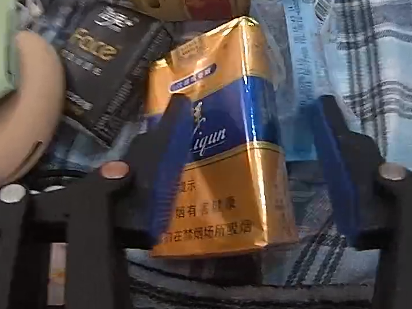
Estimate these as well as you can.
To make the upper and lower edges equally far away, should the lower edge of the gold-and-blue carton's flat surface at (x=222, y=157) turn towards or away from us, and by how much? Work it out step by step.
Normal (right, down, forward): (-0.61, -0.17, -0.78)
Result: Turn it 11° away from us.
